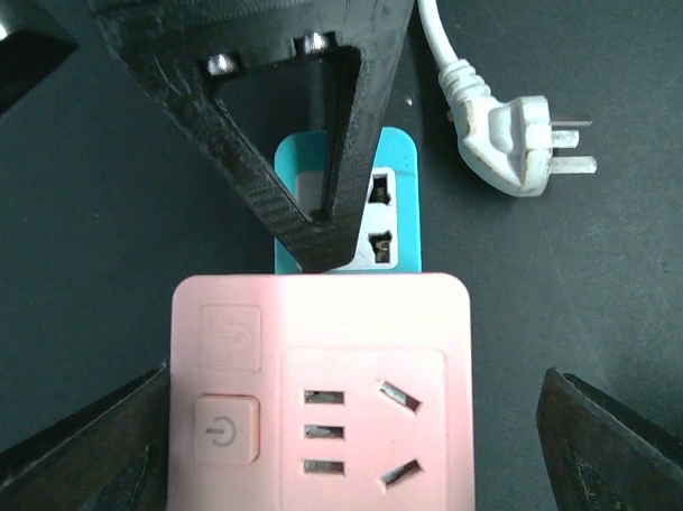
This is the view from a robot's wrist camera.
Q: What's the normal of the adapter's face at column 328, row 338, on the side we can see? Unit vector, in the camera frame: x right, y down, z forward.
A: x=-0.15, y=-0.09, z=-0.98
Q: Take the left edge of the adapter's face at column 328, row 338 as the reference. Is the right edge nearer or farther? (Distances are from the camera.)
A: Nearer.
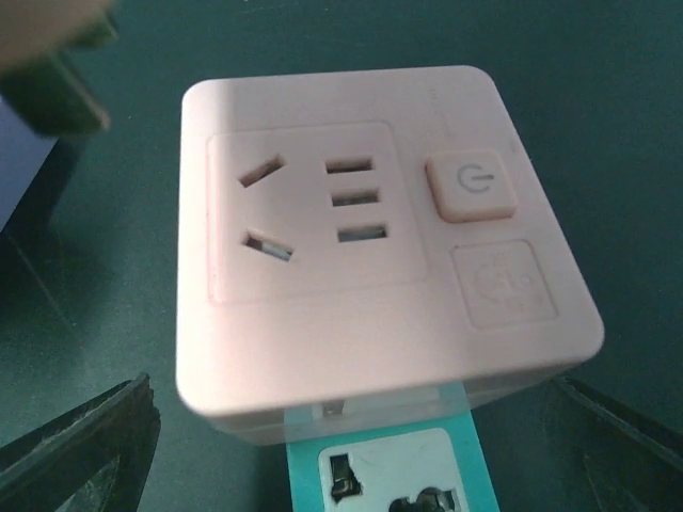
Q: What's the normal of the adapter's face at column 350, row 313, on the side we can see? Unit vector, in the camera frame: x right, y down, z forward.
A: x=0.06, y=-0.45, z=-0.89
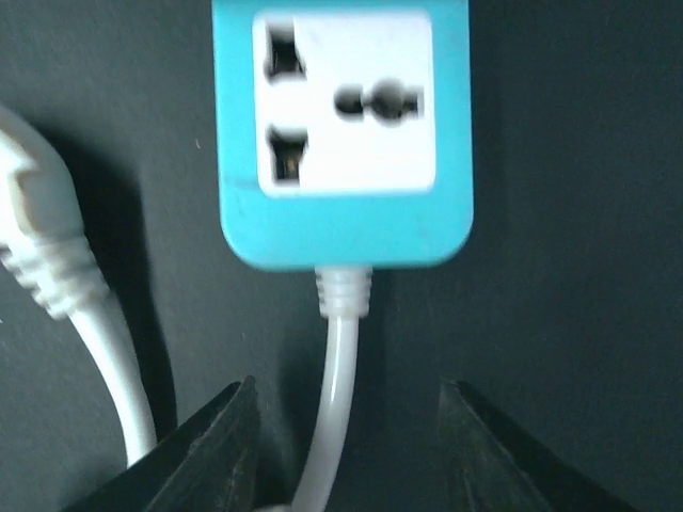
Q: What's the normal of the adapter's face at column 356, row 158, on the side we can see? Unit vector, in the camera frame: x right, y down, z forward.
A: x=0.04, y=0.04, z=-1.00
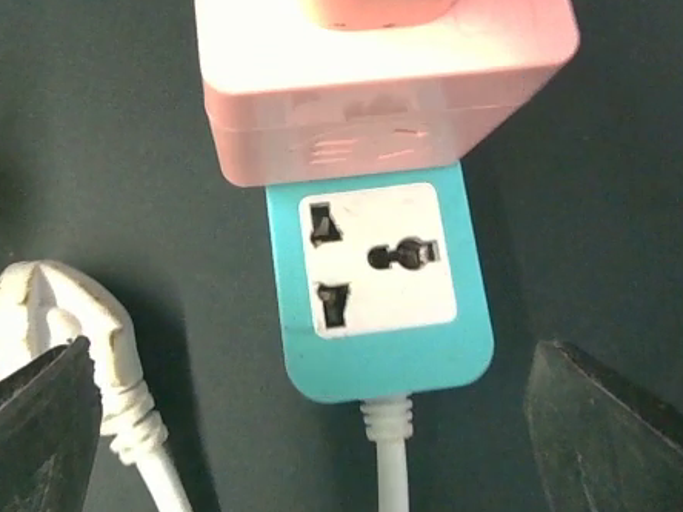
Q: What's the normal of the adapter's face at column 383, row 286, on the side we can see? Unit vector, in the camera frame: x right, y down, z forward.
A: x=0.07, y=-0.10, z=-0.99
